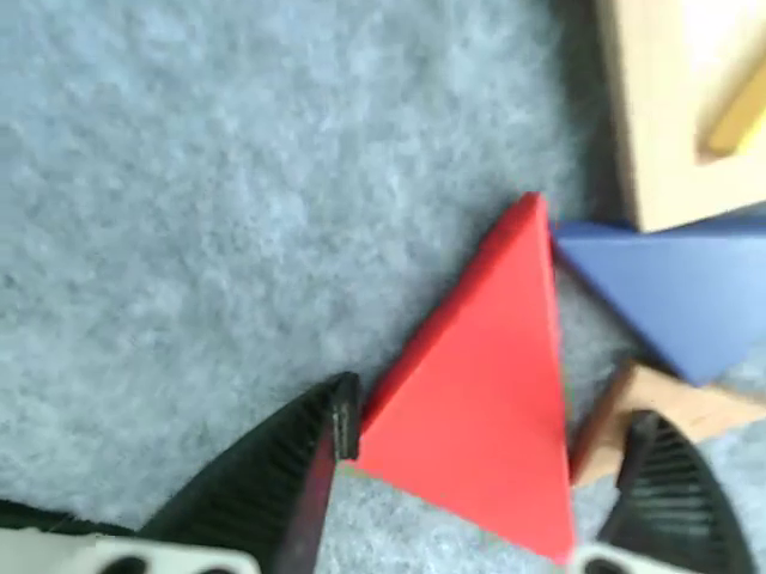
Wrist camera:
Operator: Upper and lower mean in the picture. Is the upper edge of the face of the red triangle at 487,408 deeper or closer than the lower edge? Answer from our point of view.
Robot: closer
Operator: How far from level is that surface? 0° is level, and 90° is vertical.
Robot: 2 deg
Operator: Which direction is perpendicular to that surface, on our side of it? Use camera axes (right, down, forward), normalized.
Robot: x=-0.05, y=0.49, z=-0.87
